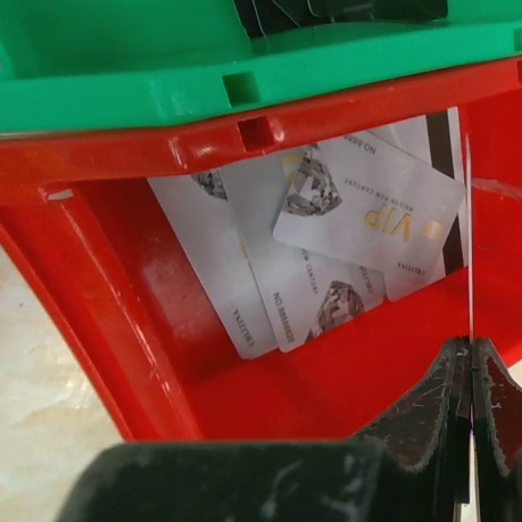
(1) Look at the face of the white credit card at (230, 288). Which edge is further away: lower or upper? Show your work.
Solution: Normal (right, down, forward): (0.32, 0.31, -0.90)
Result: the lower edge
